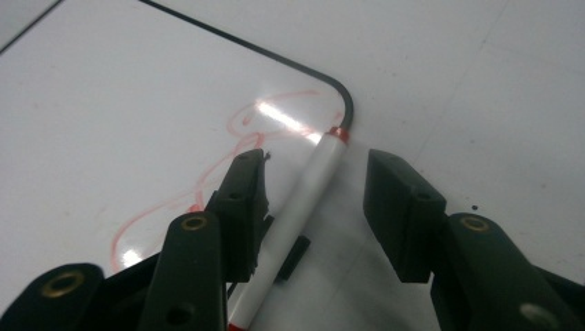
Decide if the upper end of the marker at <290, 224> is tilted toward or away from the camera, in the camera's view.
Away from the camera.
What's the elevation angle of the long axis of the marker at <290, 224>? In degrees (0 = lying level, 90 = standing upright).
2 deg.
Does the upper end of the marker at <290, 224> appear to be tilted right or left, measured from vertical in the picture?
Right.
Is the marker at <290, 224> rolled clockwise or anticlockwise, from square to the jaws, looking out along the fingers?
Clockwise.
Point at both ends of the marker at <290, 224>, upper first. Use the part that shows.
<339, 132> and <234, 326>
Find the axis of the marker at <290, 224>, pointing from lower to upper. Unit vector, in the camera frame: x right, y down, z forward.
[0.48, -0.82, 0.31]
